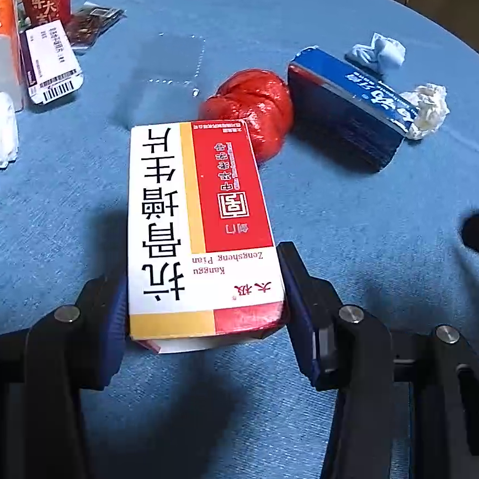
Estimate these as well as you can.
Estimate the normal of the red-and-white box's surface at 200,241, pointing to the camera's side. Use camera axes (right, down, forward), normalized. [0.13, -0.39, -0.91]
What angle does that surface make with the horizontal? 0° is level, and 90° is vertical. 6 deg.
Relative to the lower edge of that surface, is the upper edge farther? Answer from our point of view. Yes.
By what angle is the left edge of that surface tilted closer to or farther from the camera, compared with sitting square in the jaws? 1 deg closer.
